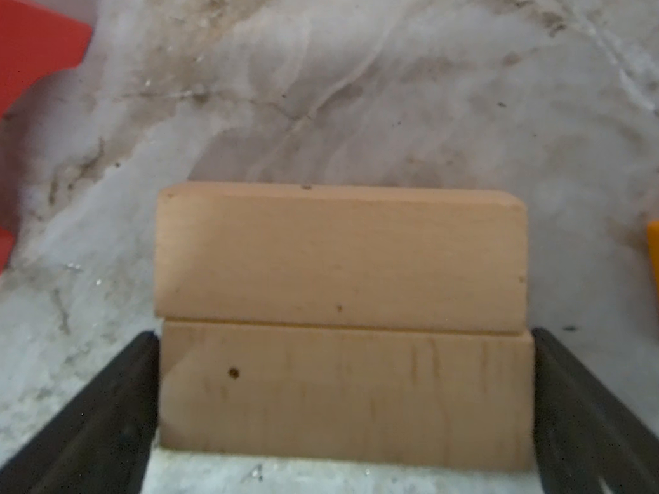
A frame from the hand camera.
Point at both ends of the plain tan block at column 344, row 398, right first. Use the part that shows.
column 543, row 407 and column 149, row 389

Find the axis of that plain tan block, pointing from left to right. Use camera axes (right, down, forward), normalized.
[1.00, 0.03, -0.06]

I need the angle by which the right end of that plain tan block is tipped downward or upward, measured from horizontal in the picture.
downward by 3 degrees

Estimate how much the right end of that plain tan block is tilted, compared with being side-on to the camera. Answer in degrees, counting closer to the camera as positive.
1

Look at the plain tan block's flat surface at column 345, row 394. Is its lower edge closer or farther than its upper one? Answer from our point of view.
farther

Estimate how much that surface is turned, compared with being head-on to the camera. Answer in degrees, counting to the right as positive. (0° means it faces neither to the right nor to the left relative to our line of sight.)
-2

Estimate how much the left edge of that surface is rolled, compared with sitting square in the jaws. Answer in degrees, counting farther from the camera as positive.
3

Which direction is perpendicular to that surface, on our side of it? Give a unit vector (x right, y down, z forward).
[-0.07, 0.27, -0.96]

